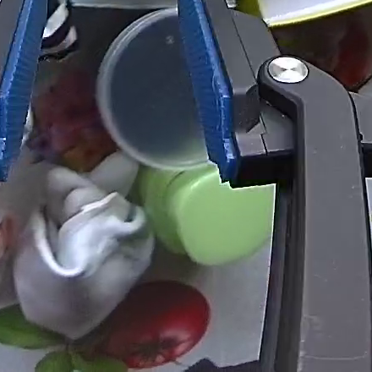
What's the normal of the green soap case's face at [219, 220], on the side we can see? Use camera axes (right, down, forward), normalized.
x=0.35, y=0.26, z=-0.90
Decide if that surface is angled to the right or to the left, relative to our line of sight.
right
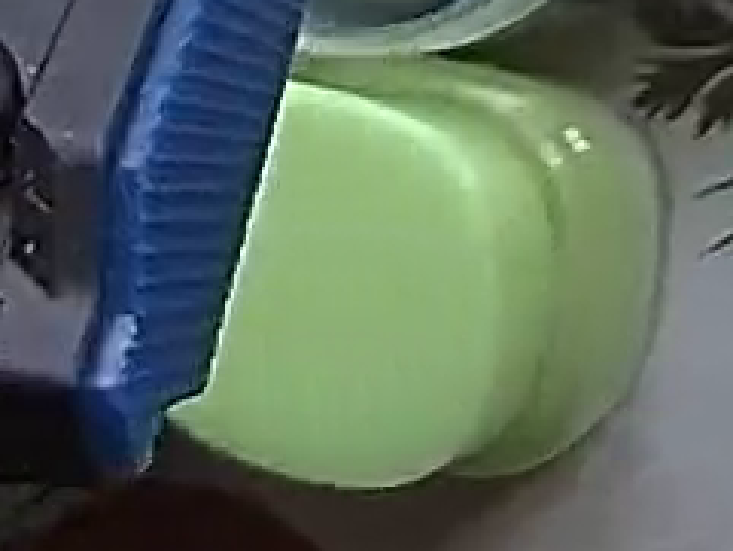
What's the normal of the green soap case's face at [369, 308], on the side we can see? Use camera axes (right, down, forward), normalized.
x=-0.43, y=0.13, z=-0.89
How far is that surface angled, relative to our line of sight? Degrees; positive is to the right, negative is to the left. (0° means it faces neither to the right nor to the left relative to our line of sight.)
-25
